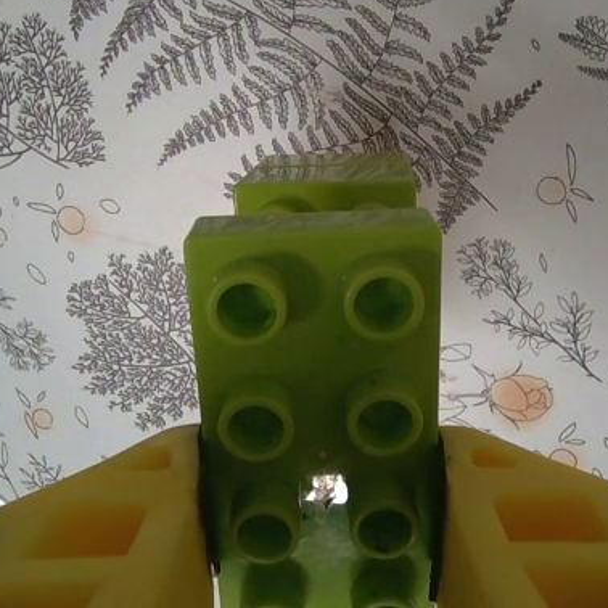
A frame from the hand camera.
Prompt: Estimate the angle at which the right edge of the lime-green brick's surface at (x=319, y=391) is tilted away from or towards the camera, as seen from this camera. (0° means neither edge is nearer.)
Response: away by 2 degrees

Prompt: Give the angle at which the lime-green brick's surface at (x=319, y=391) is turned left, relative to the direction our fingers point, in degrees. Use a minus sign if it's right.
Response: -1

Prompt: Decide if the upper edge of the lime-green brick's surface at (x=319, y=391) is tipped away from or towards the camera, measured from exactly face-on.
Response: towards

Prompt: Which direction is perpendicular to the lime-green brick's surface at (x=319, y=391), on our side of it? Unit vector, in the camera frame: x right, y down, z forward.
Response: x=0.00, y=0.33, z=-0.94

